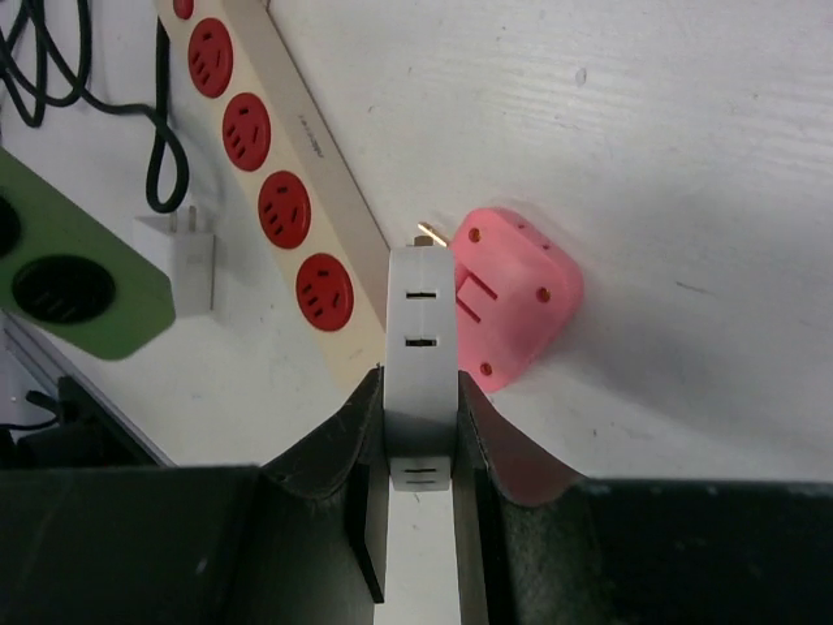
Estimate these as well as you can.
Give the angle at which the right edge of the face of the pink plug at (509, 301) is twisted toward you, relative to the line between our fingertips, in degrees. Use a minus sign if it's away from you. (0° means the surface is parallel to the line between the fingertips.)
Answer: 37
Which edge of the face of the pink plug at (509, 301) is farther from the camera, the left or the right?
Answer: Left.
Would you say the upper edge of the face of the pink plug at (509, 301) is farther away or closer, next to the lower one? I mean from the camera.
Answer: Closer.
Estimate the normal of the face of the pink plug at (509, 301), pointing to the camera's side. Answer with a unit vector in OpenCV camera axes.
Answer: (-0.61, 0.15, -0.77)
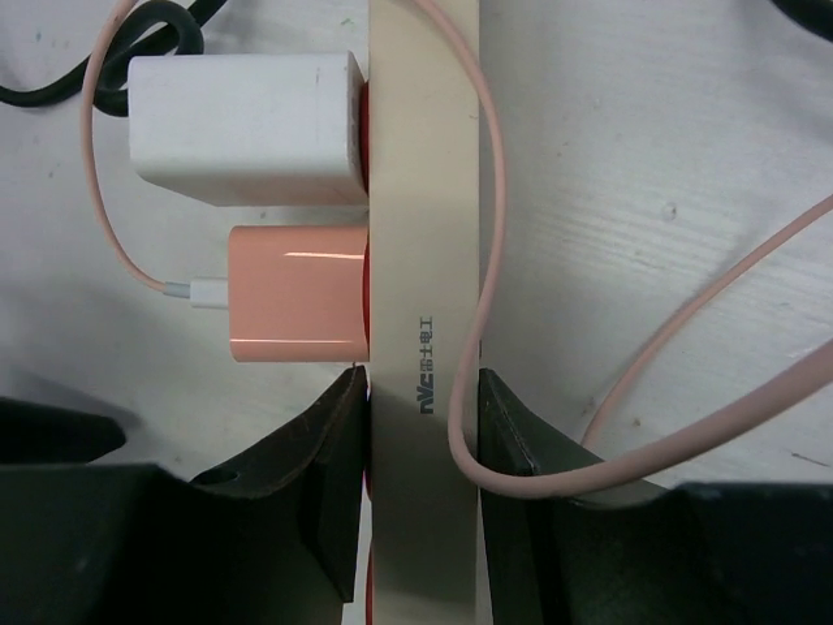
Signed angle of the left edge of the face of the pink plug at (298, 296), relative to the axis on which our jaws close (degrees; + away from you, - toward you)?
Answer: 3
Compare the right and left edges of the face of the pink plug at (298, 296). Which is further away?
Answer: Left.
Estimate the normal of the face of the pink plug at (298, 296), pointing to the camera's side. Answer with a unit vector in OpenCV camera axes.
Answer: (-0.08, 0.01, -1.00)
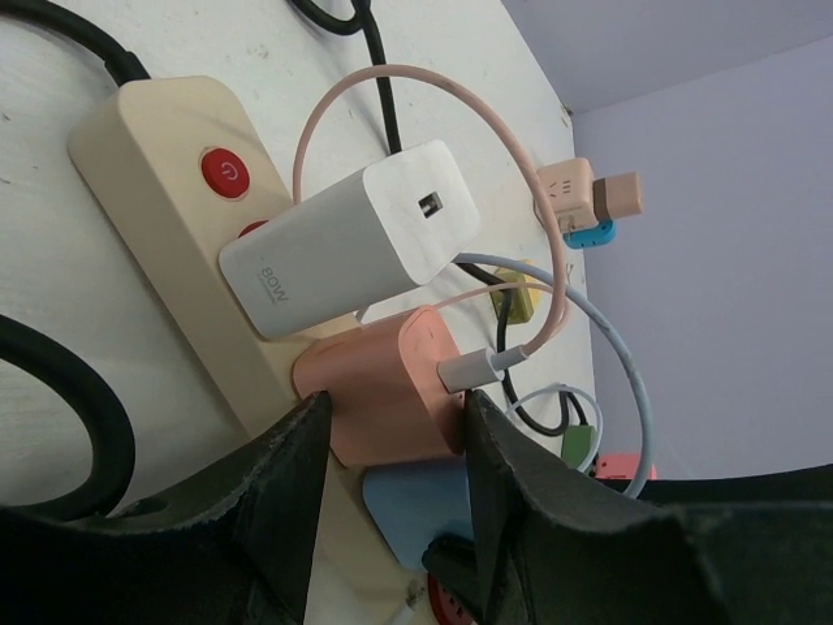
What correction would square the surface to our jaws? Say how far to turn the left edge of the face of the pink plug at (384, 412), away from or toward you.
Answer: Turn it 24 degrees toward me.
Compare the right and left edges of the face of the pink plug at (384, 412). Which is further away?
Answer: Left.
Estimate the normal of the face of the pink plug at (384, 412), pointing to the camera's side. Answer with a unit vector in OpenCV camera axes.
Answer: (-0.41, 0.40, -0.82)
